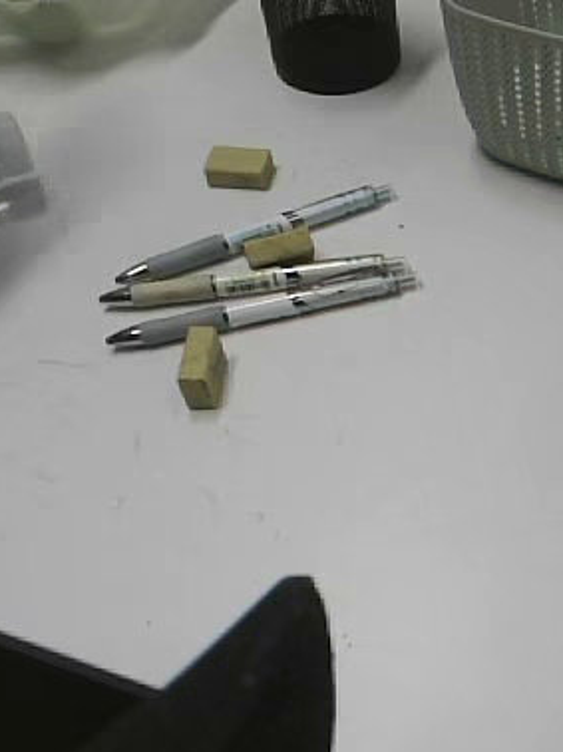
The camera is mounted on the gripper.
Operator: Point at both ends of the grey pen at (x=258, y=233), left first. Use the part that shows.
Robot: (x=116, y=282) and (x=391, y=187)
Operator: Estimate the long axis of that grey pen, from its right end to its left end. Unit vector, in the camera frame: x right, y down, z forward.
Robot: (-0.91, 0.39, -0.12)
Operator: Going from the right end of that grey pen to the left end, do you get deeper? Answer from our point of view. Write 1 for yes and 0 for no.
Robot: 0
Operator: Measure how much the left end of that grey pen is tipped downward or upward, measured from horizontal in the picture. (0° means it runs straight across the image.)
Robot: 19 degrees down
